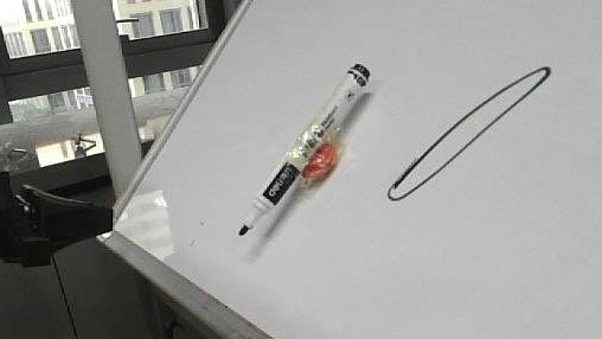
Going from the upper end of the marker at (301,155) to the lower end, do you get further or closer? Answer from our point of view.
Closer.

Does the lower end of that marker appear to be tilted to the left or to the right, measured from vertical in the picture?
Left.

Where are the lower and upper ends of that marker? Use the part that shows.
(241,235) and (366,68)

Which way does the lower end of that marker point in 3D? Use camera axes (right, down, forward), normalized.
x=-0.60, y=0.78, z=-0.18

